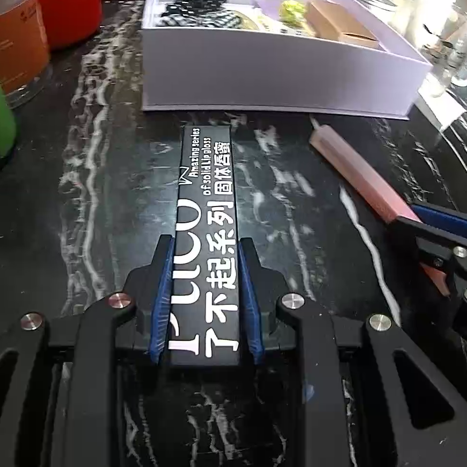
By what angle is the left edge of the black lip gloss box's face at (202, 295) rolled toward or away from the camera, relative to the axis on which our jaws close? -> 0°
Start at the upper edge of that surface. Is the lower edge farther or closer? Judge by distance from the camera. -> closer
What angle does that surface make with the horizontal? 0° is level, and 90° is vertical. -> 4°
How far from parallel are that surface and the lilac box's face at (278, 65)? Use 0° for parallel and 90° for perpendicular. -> 87°
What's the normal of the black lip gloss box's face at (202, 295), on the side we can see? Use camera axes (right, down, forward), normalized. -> [0.10, -0.43, -0.90]
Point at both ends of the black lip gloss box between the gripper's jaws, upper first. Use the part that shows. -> (206, 125) and (202, 366)
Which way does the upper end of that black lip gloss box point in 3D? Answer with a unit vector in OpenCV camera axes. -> [-0.04, -0.90, 0.44]
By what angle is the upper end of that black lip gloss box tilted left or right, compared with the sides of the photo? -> right by 1°
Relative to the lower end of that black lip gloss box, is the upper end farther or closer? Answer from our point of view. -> farther
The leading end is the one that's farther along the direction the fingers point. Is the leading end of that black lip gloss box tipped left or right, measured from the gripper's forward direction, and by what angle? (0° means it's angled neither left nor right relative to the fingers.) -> right by 1°
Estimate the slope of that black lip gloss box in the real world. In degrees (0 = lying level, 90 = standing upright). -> 1°
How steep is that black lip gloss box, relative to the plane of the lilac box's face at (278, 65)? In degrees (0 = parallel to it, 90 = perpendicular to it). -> 83°
